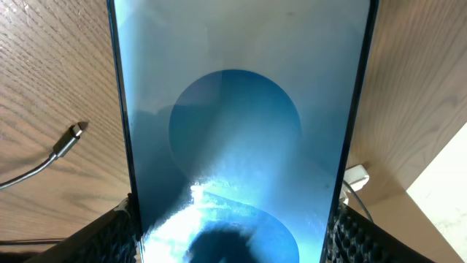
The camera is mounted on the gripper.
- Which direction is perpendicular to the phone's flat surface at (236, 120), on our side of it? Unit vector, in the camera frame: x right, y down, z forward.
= [-0.06, 0.30, -0.95]
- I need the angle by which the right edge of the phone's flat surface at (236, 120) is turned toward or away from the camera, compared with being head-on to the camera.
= Toward by 3°.
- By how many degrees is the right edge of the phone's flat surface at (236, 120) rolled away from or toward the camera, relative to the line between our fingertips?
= Toward by 3°.
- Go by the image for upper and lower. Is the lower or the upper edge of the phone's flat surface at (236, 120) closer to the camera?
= Upper.
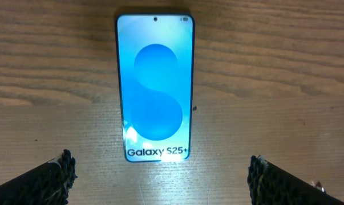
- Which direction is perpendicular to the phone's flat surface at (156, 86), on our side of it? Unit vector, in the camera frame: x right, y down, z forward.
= [0.14, 0.28, -0.95]
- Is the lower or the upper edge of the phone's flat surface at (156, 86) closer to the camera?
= Upper.
